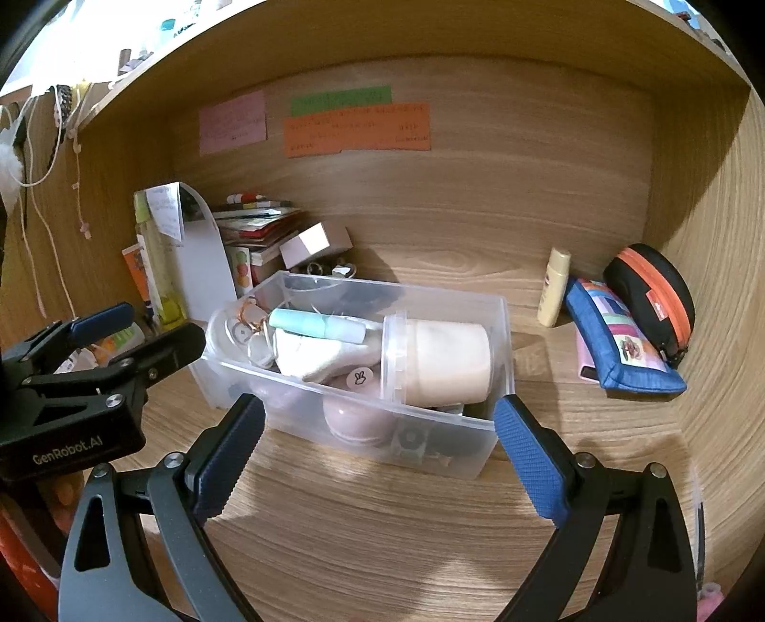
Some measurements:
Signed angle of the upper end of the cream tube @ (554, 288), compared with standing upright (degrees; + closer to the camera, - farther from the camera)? 1
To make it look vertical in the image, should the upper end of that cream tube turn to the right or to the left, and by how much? turn it left by 13°
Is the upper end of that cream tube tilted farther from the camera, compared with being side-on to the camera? no
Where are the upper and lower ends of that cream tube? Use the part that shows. (562, 249) and (544, 326)
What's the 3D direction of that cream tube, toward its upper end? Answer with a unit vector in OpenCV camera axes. (-0.05, -0.86, -0.51)
